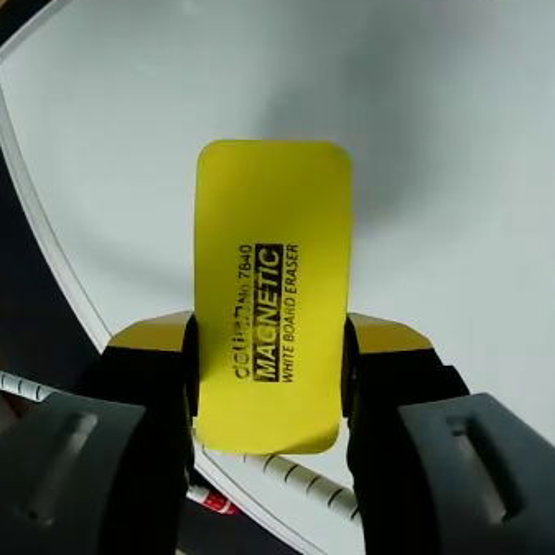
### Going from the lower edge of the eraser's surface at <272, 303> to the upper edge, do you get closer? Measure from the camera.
yes

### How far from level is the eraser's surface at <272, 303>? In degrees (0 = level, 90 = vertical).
6 deg

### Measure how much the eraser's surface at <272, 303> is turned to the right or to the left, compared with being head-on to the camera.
2 deg left

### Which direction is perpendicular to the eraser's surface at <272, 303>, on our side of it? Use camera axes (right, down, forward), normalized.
x=-0.01, y=0.15, z=-0.99

